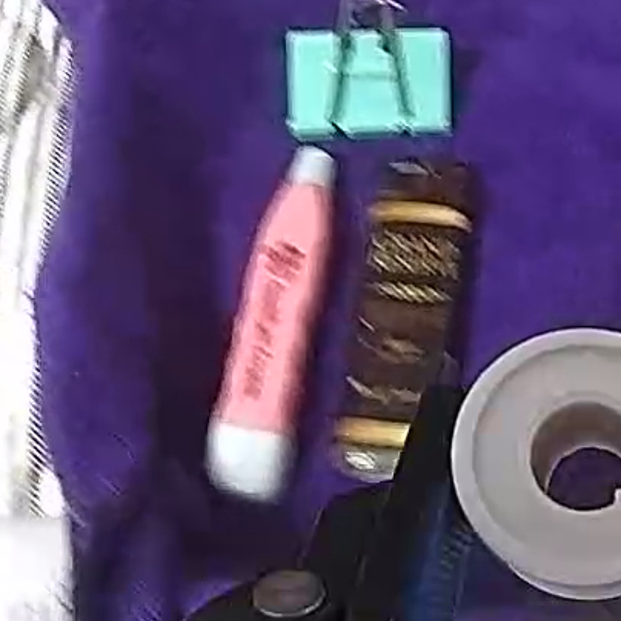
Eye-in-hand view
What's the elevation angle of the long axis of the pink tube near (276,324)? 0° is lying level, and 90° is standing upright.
1°.
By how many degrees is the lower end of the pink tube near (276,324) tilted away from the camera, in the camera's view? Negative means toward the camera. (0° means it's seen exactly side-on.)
-28
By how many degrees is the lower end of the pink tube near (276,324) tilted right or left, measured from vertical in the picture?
12° left.
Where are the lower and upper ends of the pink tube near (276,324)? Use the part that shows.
(240,499) and (318,150)
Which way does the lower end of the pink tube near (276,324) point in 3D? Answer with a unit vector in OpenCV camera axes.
x=-0.19, y=0.86, z=-0.47
